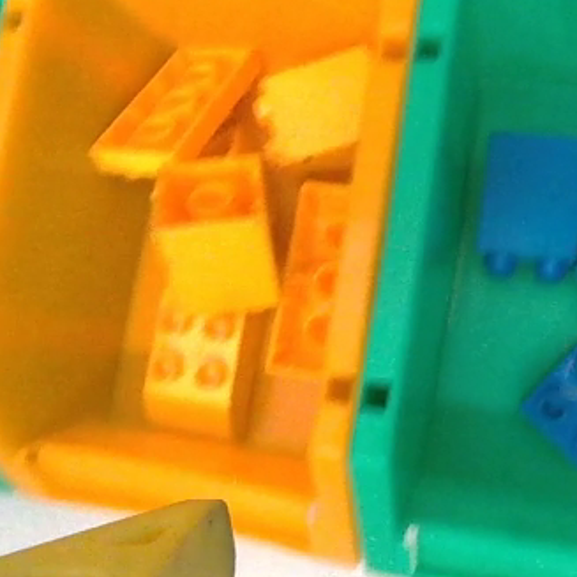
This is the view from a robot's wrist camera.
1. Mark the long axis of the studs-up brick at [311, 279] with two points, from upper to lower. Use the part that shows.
[329, 182] and [293, 376]
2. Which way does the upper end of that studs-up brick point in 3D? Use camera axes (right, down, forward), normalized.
x=0.18, y=-0.98, z=0.04
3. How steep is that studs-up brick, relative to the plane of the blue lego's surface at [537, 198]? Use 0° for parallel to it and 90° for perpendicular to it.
2 deg
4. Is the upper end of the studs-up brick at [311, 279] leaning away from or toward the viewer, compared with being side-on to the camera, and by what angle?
3 deg away
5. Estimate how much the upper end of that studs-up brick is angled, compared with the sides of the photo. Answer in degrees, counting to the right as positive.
11
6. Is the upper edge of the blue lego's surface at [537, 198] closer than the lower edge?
no
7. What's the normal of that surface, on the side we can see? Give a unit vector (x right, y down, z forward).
x=-0.32, y=-0.13, z=-0.94
